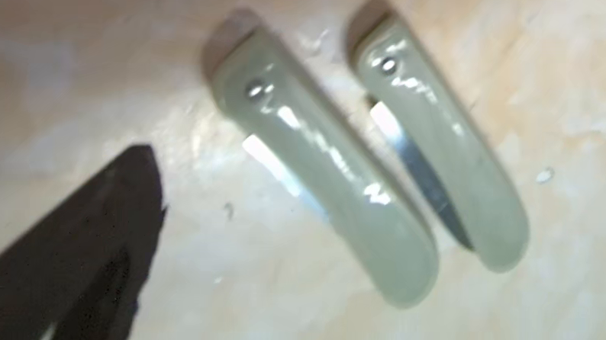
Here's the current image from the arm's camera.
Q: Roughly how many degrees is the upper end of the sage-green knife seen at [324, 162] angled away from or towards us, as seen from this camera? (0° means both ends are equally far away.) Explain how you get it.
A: Ends: upper [229, 52]; lower [432, 286]
Axis, lower to upper (right, down, forward): x=-0.63, y=-0.60, z=-0.50
Result: towards by 33°
